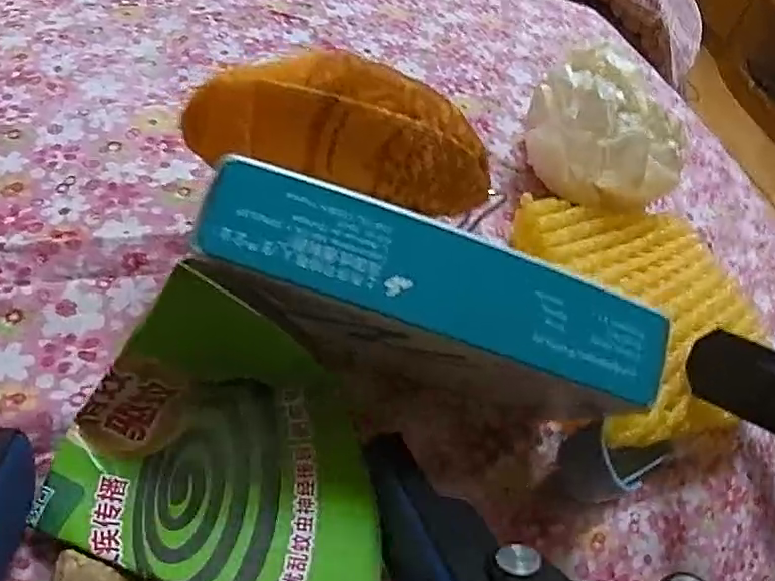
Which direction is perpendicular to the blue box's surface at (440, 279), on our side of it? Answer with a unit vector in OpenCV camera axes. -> x=0.21, y=-0.24, z=-0.95
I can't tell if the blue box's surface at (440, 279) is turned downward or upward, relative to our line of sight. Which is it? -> Upward.
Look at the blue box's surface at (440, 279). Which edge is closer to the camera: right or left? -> The left edge.
